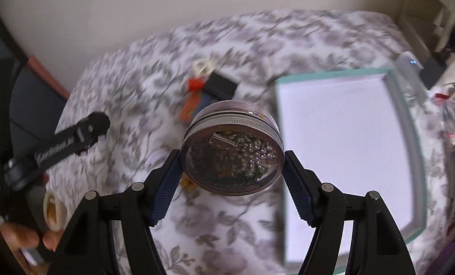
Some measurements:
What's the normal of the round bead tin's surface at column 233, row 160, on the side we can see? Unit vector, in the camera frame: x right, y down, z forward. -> (-0.08, 0.55, -0.83)
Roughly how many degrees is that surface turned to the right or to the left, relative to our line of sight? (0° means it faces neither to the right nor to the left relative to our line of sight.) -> 4° to the left
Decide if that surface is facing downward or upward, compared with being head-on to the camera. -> downward
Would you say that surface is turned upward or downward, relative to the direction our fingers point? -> downward
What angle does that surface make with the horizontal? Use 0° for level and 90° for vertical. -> 55°
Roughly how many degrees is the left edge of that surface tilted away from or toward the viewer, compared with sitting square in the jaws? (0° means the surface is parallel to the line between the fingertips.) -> 4° away from the viewer
